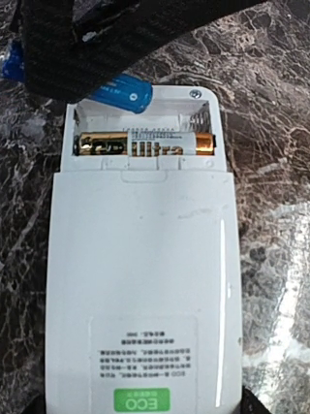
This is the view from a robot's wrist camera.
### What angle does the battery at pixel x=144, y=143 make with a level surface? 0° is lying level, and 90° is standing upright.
1 degree

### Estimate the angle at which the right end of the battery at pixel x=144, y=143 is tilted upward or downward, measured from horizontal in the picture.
0 degrees

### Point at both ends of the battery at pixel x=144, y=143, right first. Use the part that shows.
x=214, y=144 and x=75, y=144

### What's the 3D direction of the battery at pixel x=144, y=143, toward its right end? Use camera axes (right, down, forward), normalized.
(1.00, 0.00, 0.02)

